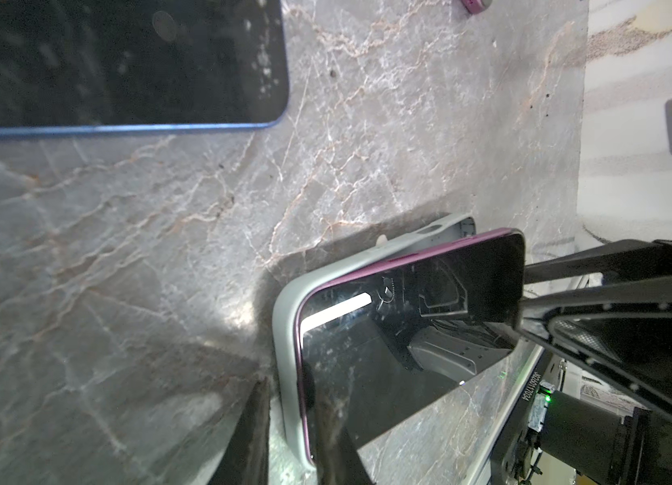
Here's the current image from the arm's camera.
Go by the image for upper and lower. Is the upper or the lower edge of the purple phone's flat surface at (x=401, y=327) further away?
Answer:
Lower
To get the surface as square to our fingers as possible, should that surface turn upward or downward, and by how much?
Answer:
Turn it 19 degrees down
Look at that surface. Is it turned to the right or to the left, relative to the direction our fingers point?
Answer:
Right
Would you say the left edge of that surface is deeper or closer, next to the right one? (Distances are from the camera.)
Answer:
Closer
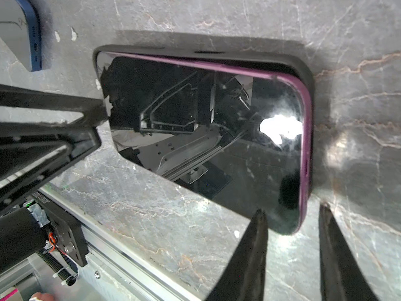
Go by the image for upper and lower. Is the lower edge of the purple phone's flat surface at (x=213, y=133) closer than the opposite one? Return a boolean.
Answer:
False
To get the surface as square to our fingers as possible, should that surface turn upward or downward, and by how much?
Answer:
Turn it 10 degrees down
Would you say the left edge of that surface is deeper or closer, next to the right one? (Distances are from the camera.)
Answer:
Deeper
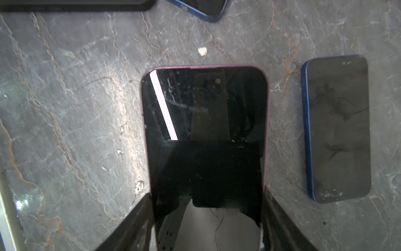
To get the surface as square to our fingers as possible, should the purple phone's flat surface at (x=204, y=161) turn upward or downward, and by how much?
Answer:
Turn it 19 degrees down
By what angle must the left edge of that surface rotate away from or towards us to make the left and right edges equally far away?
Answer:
Turn it 1 degree towards us
